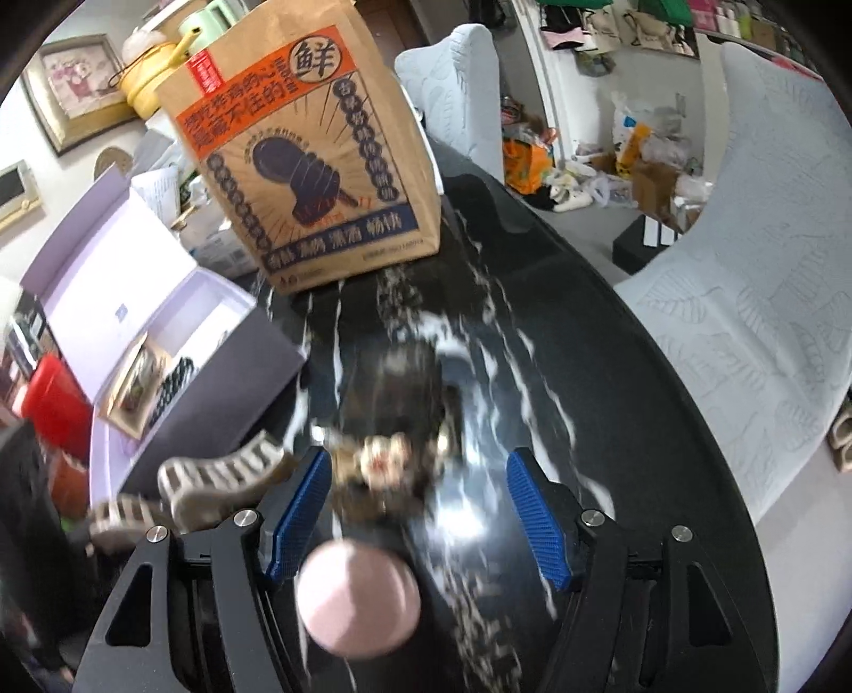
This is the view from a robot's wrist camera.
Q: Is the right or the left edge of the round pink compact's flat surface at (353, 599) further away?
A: the left edge
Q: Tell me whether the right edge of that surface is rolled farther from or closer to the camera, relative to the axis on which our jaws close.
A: closer to the camera
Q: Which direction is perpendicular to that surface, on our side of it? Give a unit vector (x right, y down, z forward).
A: x=-0.31, y=-0.61, z=-0.73
